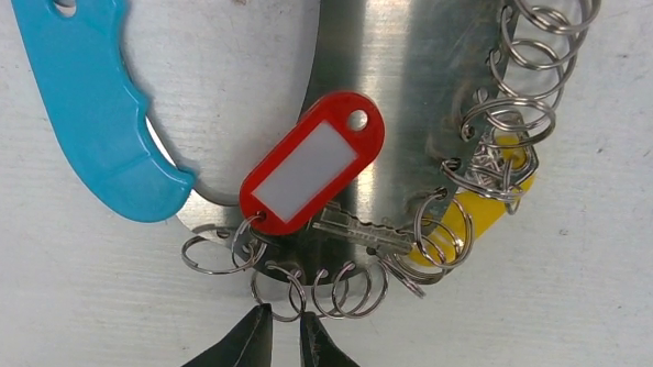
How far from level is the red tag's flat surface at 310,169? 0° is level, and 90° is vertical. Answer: 5°
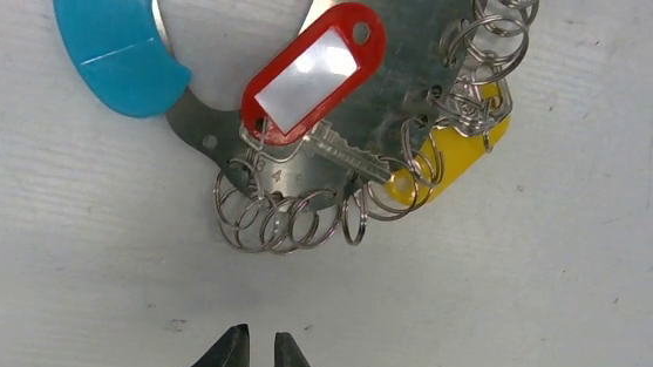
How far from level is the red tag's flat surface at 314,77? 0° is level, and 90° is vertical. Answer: 3°
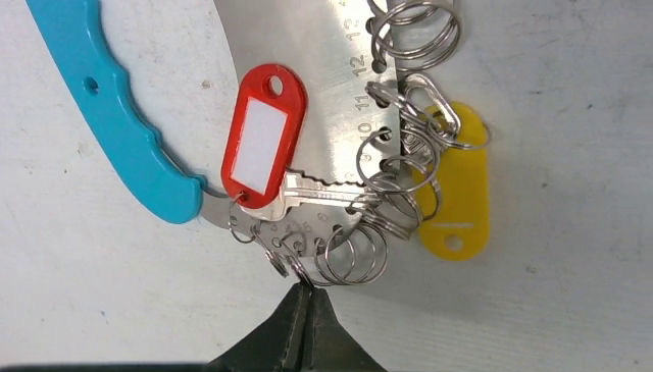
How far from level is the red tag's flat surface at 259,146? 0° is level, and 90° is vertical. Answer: 5°
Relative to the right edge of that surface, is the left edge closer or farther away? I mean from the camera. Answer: Farther away
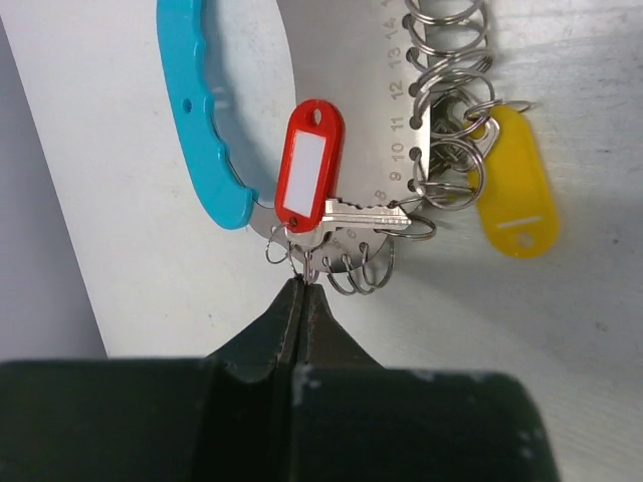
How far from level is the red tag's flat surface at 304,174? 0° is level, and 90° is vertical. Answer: 10°
